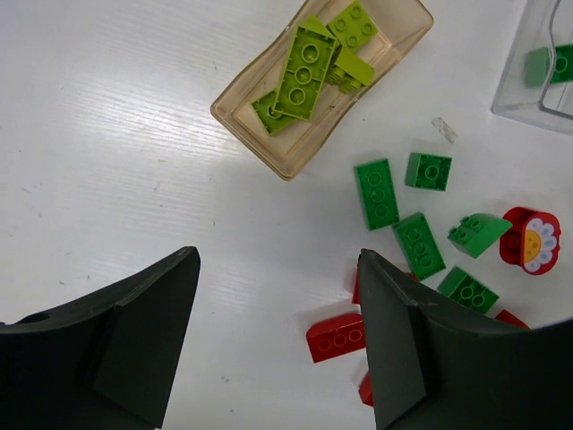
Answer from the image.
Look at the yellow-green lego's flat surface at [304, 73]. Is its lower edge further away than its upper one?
yes

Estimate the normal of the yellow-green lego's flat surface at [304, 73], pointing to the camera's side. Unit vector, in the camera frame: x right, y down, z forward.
(0.06, 0.51, -0.86)

